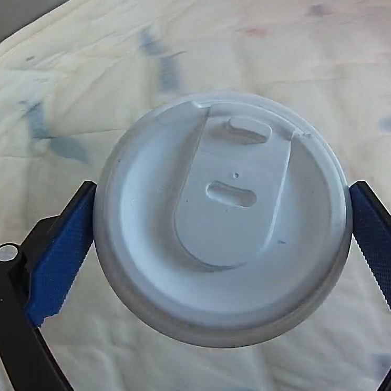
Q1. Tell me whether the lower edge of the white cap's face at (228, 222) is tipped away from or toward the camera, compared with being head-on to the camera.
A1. Toward.

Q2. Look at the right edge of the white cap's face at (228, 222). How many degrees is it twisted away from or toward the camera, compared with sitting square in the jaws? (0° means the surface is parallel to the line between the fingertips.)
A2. Away by 2 degrees.

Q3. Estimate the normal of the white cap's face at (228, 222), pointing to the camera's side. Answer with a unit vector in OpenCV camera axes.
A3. x=-0.04, y=-0.26, z=-0.97

